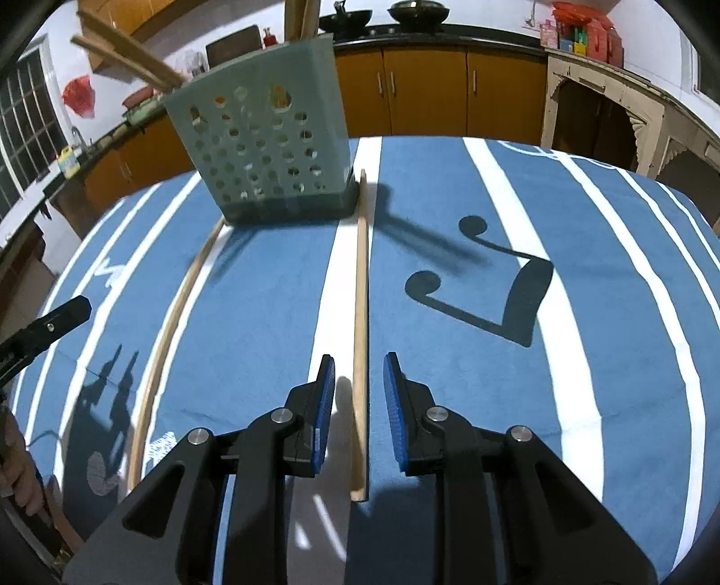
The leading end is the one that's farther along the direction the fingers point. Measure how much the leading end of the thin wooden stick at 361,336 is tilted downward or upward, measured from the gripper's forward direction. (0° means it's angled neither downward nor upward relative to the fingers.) 38° up.
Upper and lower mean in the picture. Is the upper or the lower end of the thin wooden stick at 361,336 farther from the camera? Upper.
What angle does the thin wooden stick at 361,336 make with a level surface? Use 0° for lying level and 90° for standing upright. 0°.
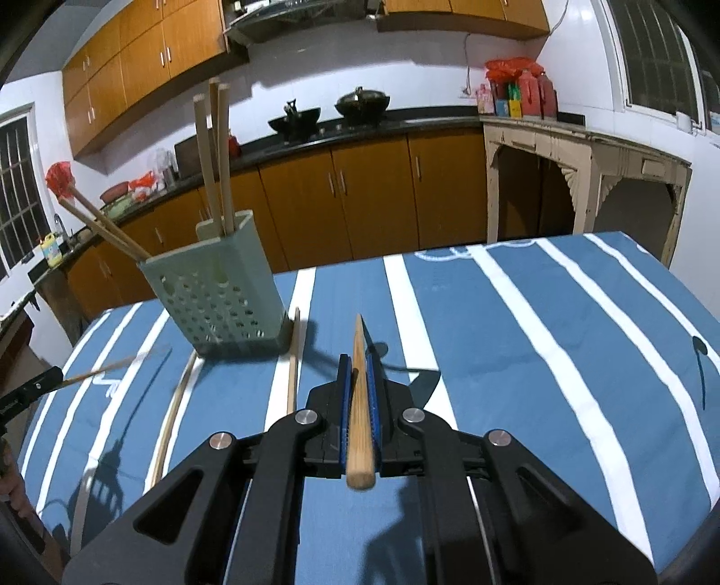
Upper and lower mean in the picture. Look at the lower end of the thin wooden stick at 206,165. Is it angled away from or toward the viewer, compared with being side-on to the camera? Away.
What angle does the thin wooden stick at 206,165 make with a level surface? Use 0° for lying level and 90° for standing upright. 63°.
